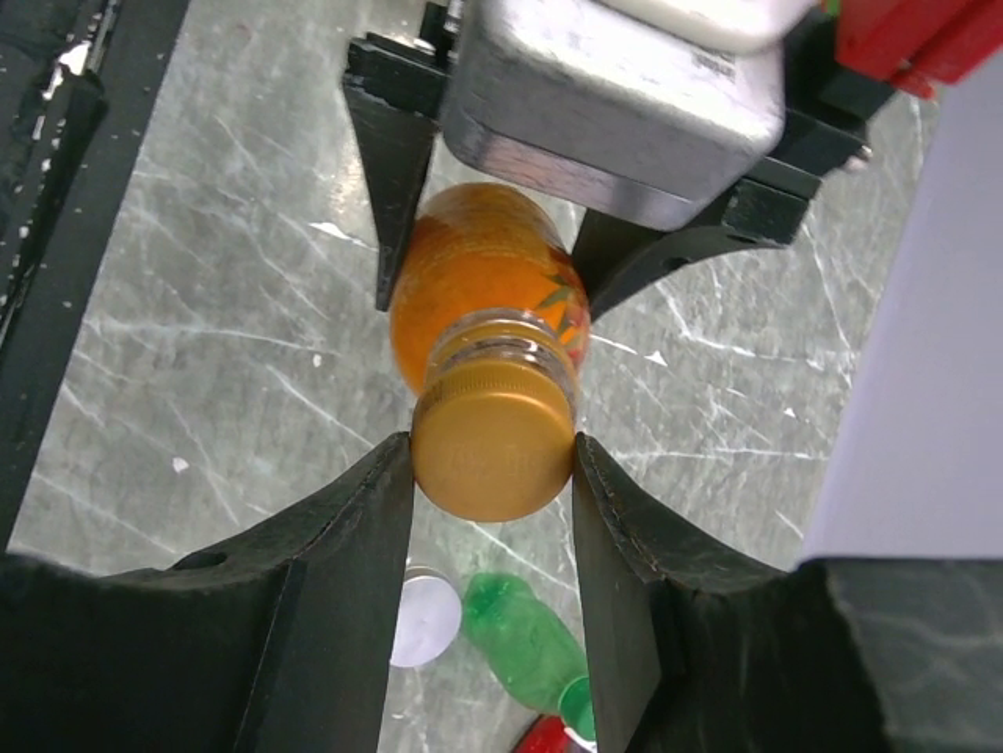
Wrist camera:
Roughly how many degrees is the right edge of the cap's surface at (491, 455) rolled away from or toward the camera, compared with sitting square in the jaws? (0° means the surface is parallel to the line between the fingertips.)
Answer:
away by 4 degrees
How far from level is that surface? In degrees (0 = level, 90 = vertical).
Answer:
31 degrees
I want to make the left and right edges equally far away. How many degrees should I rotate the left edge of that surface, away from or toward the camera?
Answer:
turn it away from the camera by 3 degrees
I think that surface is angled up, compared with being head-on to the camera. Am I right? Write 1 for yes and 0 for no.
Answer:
0
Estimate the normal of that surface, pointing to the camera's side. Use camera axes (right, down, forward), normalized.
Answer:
x=0.05, y=0.50, z=-0.87
